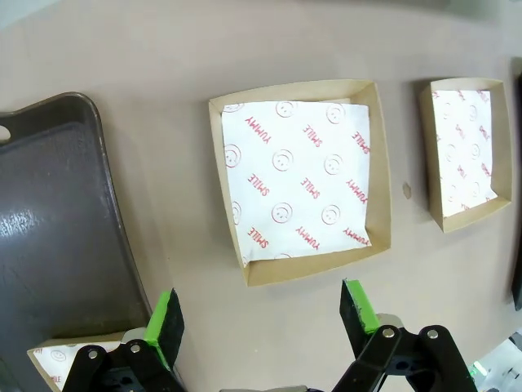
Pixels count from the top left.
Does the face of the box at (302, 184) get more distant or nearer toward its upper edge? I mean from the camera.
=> Nearer
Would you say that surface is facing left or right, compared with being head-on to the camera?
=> Right
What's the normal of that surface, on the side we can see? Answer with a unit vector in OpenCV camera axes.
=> (0.17, 0.18, -0.97)
